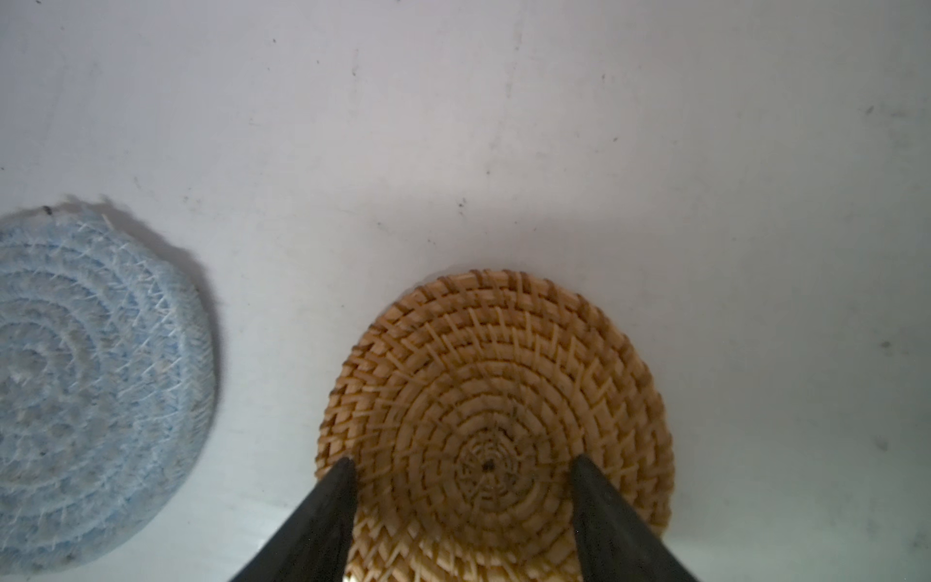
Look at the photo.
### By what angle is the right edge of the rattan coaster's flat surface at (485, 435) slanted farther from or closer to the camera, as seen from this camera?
Farther by 3°

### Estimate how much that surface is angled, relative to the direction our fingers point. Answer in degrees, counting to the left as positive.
1

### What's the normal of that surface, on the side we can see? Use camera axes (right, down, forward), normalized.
[0.00, -0.05, -1.00]

